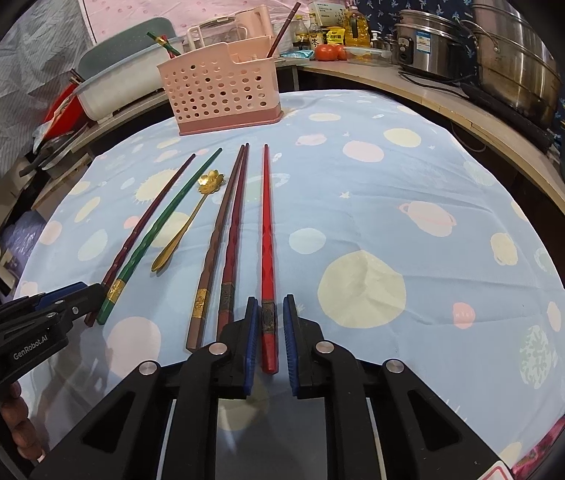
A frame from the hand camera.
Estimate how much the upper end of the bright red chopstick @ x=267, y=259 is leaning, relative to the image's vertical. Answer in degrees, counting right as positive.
-1
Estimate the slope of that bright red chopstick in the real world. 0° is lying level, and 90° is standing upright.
1 degree
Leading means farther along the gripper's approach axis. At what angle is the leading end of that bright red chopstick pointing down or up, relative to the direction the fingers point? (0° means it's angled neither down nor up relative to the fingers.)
35 degrees up
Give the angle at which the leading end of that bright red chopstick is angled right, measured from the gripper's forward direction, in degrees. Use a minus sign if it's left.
-1
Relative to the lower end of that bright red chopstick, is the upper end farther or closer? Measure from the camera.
Farther
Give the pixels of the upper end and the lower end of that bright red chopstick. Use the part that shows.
x=266, y=144 and x=269, y=375
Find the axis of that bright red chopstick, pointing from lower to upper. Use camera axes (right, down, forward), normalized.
[-0.05, -0.74, 0.67]
